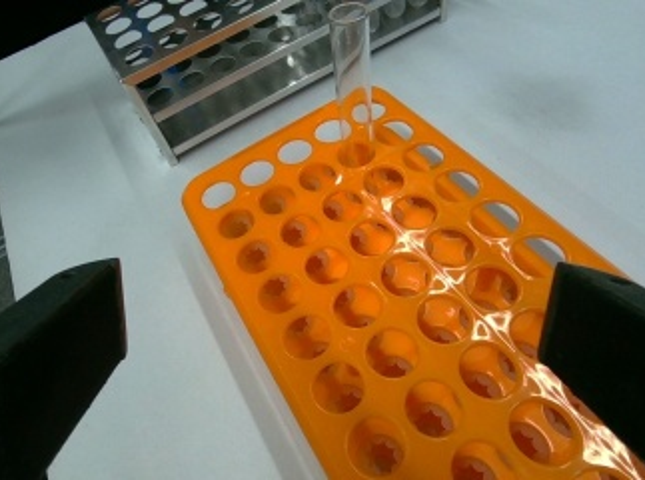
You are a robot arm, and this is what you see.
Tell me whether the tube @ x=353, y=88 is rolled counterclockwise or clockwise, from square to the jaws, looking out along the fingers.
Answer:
counterclockwise
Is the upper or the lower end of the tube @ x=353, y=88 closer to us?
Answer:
upper
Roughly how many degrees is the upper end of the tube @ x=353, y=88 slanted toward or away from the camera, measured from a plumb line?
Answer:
0 deg
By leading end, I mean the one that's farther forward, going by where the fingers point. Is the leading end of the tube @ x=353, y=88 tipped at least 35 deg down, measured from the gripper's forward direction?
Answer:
yes
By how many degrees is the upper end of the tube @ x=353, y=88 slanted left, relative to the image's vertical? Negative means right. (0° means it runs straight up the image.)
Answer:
4
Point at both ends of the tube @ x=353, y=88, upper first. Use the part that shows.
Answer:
x=347, y=2 and x=359, y=165
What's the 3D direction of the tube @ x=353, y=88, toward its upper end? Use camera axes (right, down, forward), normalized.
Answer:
x=-0.12, y=-0.56, z=-0.82
